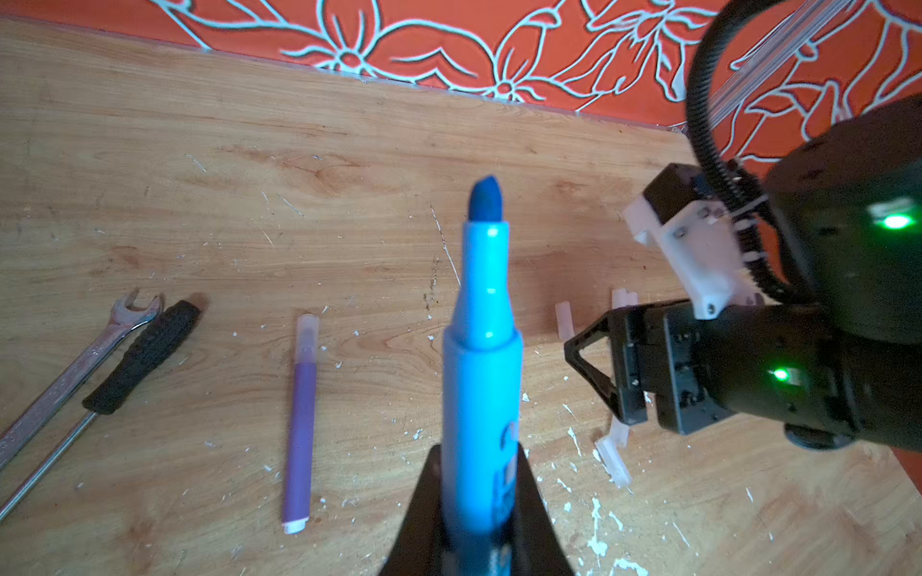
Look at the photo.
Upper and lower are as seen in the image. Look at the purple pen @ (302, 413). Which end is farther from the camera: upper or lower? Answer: the upper end
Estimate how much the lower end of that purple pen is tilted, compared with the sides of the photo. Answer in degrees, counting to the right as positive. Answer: -3
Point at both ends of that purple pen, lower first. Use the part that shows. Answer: (296, 532) and (307, 314)
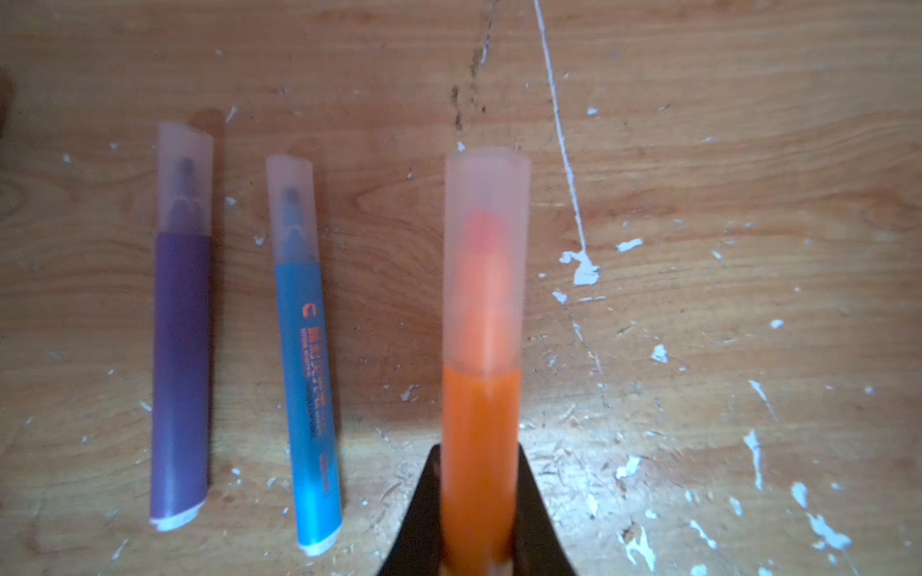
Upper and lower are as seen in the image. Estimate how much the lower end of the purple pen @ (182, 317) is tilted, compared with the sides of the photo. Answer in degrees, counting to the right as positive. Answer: -1
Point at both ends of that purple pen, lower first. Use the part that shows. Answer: (177, 527) and (186, 125)
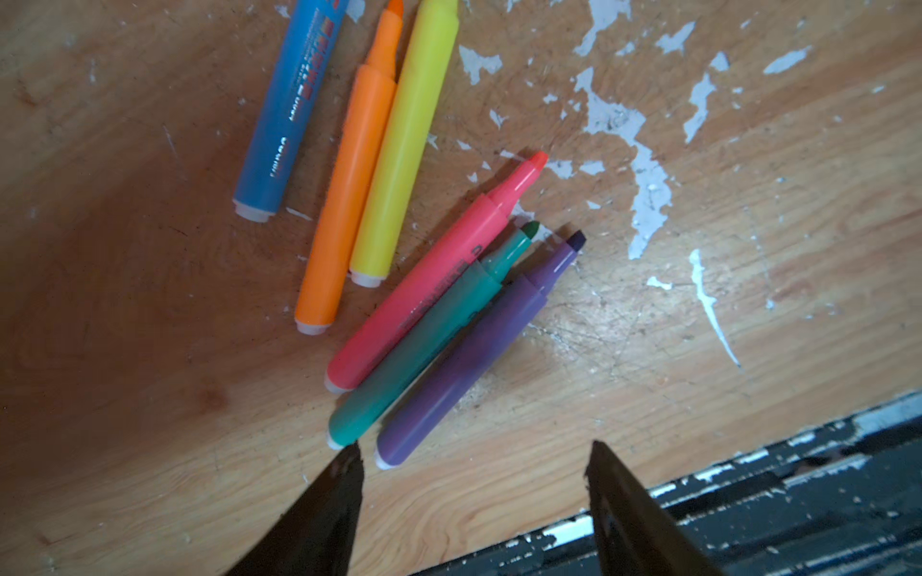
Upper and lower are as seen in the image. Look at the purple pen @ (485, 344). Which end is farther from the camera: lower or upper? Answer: the lower end
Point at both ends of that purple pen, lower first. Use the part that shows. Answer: (378, 465) and (583, 233)
